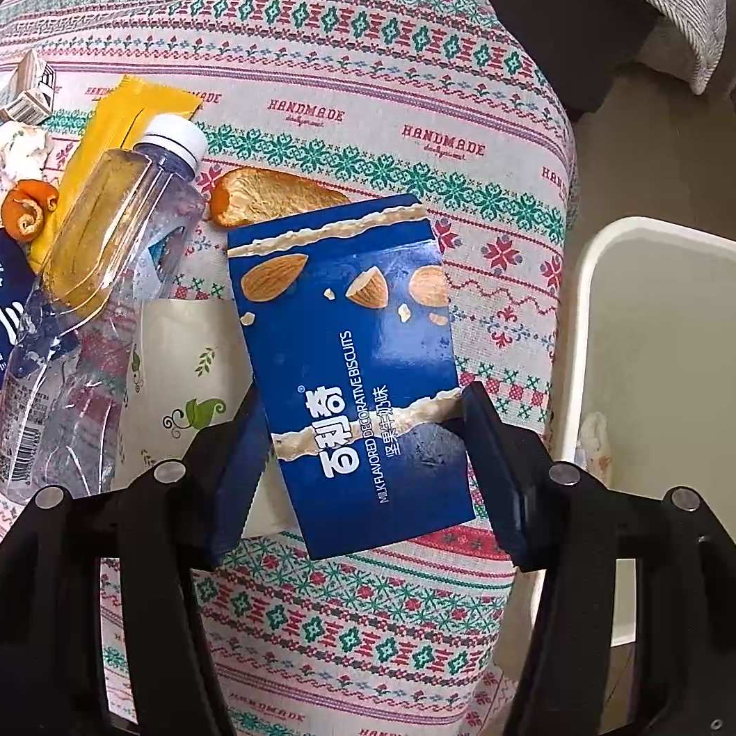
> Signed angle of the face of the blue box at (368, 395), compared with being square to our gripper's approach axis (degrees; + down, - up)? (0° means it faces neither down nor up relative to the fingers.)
-11
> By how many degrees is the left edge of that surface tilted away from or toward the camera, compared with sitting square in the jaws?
toward the camera by 6 degrees
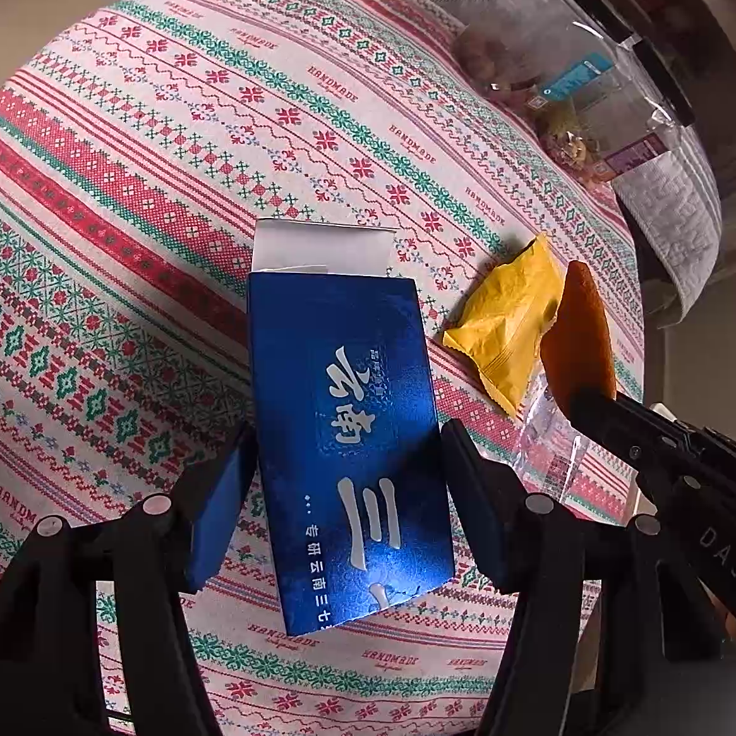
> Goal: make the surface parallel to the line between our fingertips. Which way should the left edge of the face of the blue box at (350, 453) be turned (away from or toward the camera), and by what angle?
turn it away from the camera by 18 degrees
